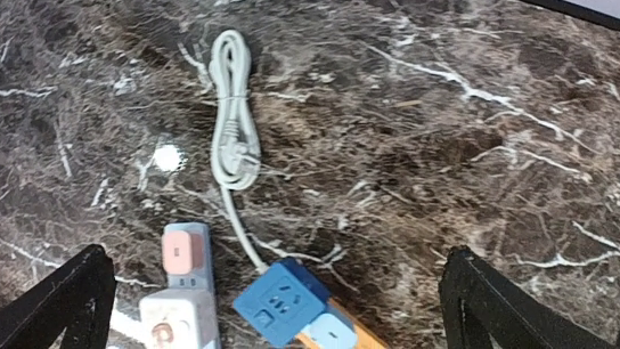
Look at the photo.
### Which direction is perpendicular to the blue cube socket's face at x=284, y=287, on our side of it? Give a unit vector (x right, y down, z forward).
(-0.12, -0.13, -0.98)

